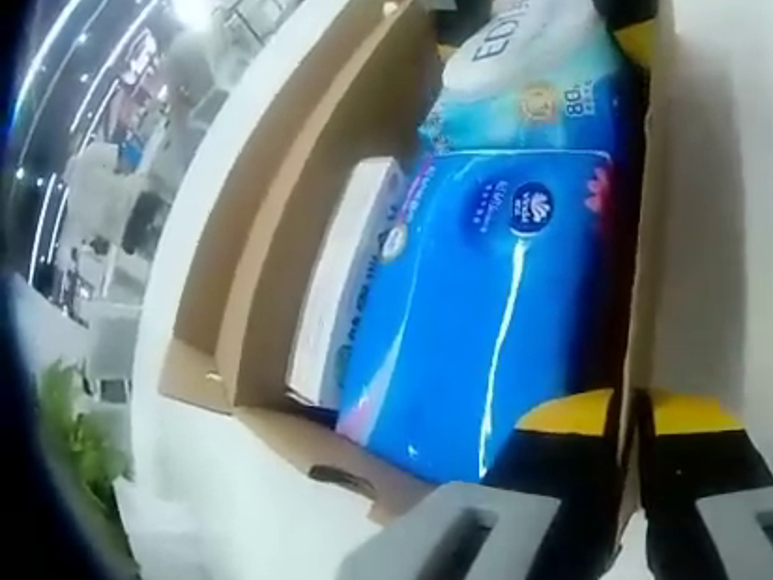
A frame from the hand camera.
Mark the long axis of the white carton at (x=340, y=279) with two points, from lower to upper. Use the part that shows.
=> (x=306, y=403) and (x=391, y=159)
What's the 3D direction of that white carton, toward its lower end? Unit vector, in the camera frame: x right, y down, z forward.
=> [-0.35, 0.93, -0.13]
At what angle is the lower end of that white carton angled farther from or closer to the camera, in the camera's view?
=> 7° closer.
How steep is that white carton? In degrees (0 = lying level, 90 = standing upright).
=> 1°.
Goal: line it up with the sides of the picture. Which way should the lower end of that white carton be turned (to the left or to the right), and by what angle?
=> Turn it 19° right.
